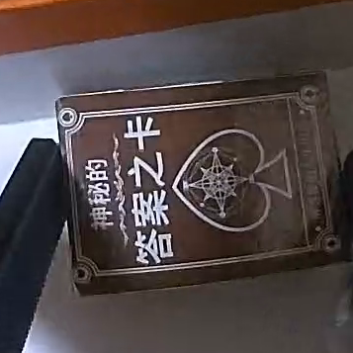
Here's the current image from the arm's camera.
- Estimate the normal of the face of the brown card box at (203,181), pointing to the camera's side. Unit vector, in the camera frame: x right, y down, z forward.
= [0.01, -0.06, -1.00]
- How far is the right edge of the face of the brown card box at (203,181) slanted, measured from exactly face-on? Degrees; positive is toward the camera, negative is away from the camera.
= -3
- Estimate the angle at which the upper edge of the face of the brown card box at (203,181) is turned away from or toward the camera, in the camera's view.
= 3 degrees away from the camera
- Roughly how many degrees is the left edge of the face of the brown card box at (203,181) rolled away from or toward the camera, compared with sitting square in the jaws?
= 2 degrees toward the camera
